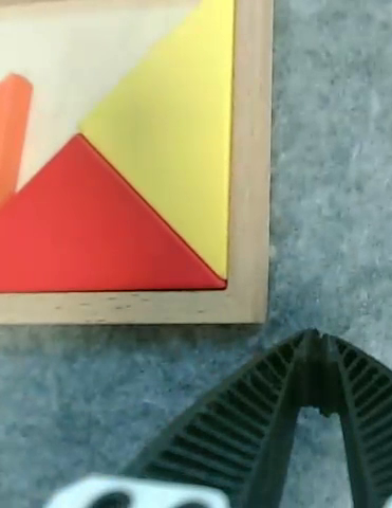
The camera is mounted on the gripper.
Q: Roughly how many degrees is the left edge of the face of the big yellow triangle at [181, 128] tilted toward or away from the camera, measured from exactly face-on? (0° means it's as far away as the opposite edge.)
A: away by 25 deg
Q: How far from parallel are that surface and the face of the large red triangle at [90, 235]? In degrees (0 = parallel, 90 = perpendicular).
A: 2 deg
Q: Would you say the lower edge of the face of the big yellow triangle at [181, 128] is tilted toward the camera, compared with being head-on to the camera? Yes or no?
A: yes
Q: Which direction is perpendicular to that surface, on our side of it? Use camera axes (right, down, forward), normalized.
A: (-0.38, -0.16, -0.91)
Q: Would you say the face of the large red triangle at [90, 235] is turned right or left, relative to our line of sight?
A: left
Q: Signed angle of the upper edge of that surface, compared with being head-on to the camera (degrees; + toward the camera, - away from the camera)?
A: -12
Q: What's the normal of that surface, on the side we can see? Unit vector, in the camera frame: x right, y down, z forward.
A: (-0.40, -0.14, -0.91)
